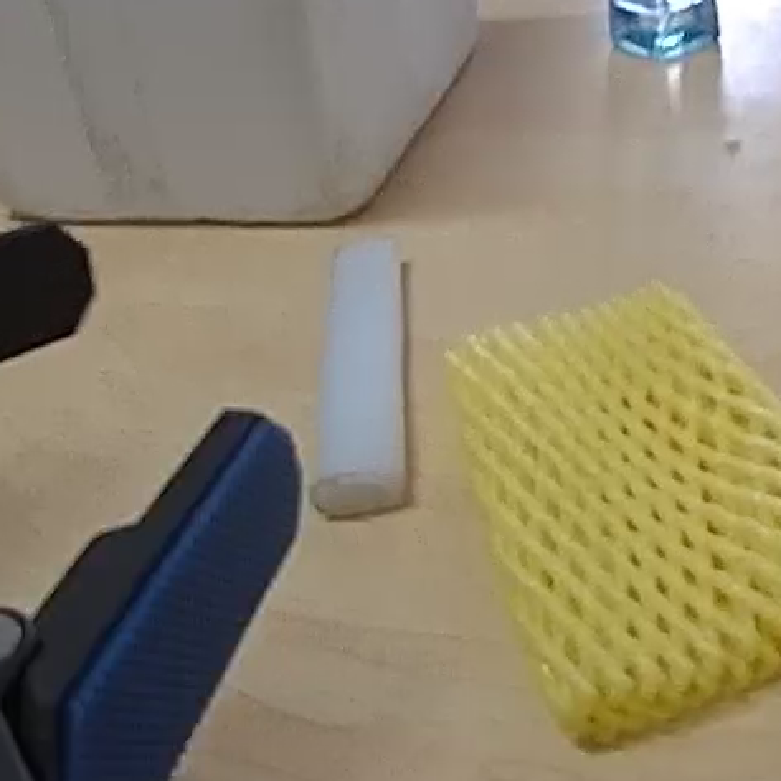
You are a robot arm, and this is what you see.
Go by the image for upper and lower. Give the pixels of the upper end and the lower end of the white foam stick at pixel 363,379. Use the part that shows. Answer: 369,238 and 360,521
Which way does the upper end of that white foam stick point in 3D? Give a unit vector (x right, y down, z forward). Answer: [0.01, -0.64, 0.77]
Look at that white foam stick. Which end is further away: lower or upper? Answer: the upper end
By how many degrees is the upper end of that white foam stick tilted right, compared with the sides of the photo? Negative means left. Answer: 2
